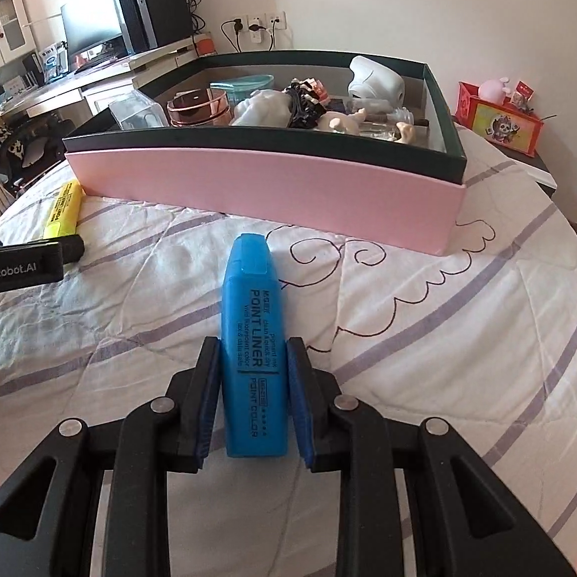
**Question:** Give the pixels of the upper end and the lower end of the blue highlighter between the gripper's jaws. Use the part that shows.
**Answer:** (246, 233) and (258, 457)

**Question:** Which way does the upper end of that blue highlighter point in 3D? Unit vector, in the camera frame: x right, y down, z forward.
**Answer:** x=-0.11, y=-0.85, z=0.52

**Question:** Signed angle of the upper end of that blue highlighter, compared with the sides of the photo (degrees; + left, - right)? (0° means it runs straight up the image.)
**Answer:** 3

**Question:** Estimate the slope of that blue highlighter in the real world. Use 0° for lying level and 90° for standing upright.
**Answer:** 5°.

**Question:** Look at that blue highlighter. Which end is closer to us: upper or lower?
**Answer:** The lower end.

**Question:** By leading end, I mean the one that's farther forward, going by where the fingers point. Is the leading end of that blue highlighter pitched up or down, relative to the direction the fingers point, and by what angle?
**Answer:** Up by 40°.

